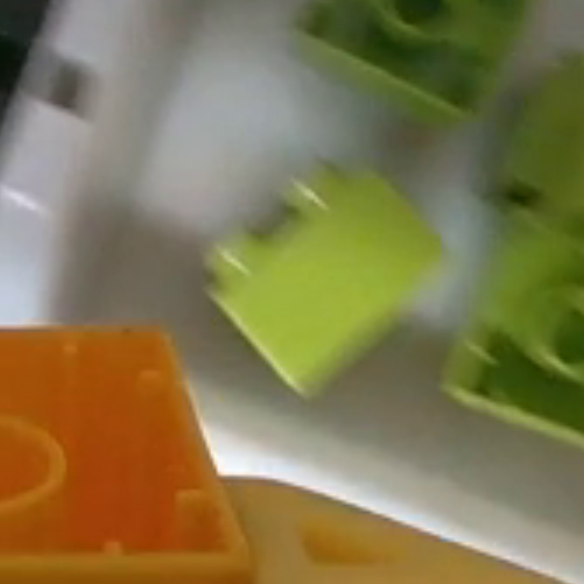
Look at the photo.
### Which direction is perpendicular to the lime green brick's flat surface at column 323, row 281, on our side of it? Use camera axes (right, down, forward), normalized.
x=0.05, y=-0.03, z=-1.00

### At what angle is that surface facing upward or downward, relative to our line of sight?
2° upward

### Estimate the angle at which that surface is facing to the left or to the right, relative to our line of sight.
4° to the right

